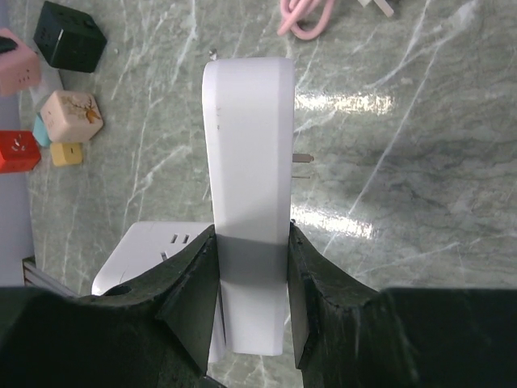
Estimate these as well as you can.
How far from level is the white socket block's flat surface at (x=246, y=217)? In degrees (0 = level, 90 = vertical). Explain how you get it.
Normal (right, down, forward): (-0.09, 0.48, -0.87)
Up: (-0.55, 0.16, -0.82)
Result: 33°.

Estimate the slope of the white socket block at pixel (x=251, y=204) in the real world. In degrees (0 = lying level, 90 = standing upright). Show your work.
Ends: upper (x=250, y=57); lower (x=253, y=355)
Axis, lower to upper (right, down, forward): (0.00, -0.88, -0.48)
Up: (-0.55, 0.16, -0.82)
Result: 15°.

